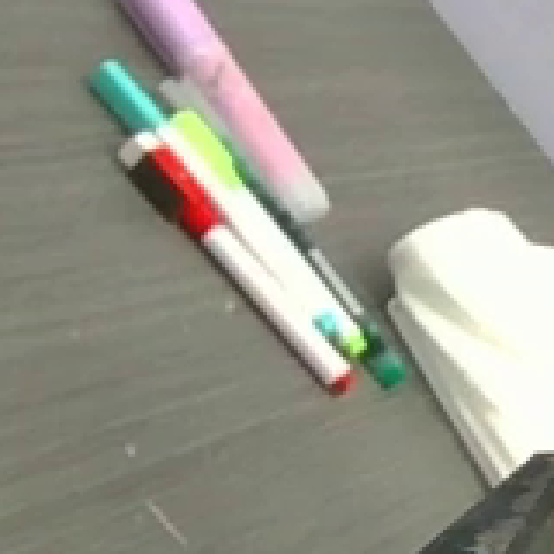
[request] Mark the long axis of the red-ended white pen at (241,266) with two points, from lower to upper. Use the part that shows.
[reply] (346,389) and (131,137)
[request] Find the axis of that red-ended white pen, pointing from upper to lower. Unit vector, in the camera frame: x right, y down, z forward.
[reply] x=0.62, y=0.77, z=-0.12
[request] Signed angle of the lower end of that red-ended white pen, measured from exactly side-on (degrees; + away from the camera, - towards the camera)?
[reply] -8
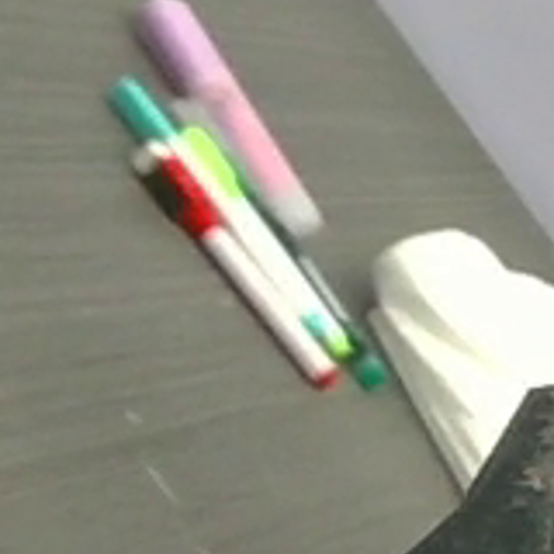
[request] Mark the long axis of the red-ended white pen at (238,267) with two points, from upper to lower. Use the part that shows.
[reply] (146,144) and (328,386)
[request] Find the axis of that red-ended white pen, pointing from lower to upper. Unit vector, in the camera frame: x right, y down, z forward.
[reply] x=-0.59, y=-0.80, z=0.16
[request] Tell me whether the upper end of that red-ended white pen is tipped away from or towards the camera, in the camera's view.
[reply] Away
